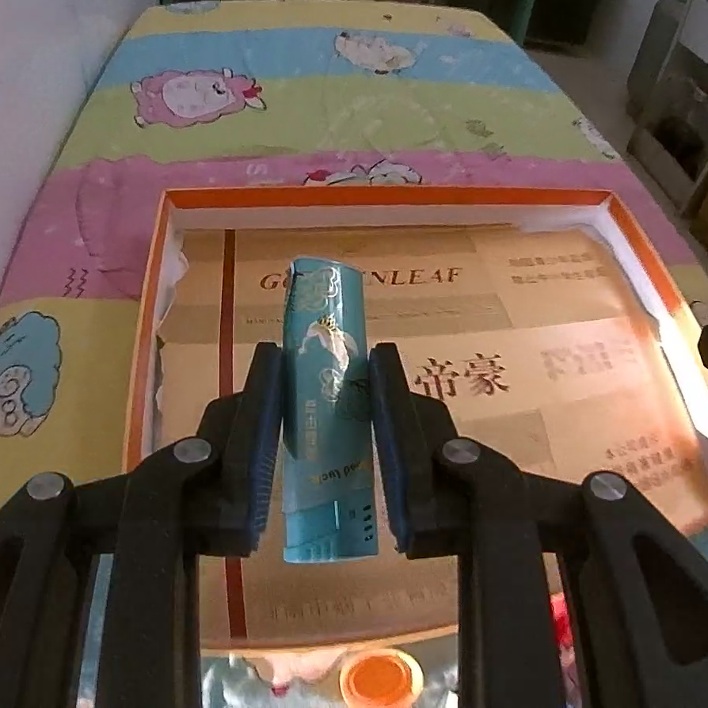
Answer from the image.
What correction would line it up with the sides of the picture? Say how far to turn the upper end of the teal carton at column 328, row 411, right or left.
turn it 1 deg right
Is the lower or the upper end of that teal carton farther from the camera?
upper
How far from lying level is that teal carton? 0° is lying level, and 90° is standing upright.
13 deg
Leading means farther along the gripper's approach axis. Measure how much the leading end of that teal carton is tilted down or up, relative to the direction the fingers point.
43 deg up
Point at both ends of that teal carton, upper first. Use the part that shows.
column 326, row 257 and column 331, row 562
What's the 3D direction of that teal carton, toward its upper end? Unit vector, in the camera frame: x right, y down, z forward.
(-0.04, -0.95, 0.30)
